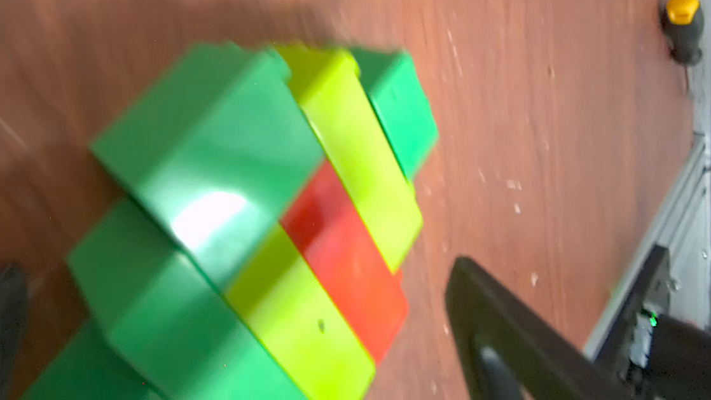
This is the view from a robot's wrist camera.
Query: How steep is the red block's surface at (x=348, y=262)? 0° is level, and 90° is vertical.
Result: 5 deg
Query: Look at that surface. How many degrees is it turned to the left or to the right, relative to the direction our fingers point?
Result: Right by 40 deg
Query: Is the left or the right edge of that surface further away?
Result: Right
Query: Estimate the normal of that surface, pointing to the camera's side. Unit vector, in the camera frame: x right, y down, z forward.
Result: (0.77, 0.23, -0.59)
